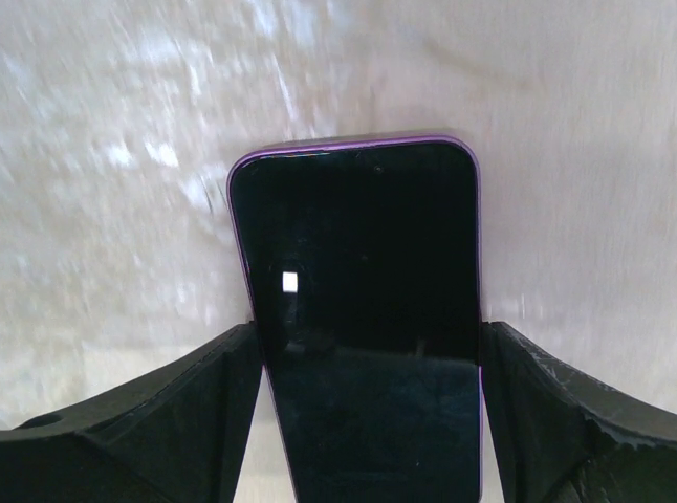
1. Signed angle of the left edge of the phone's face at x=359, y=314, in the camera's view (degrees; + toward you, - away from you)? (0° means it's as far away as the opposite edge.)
-1
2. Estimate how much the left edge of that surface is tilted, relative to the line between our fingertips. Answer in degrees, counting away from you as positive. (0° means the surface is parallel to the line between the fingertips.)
-3
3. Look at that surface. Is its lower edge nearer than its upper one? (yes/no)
no
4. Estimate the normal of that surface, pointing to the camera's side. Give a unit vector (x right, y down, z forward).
[-0.06, 0.35, -0.94]
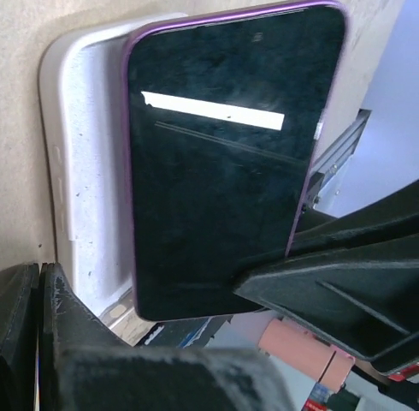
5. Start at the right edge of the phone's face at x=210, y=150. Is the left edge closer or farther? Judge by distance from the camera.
closer
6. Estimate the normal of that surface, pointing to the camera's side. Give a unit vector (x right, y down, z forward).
[0.32, 0.56, -0.76]
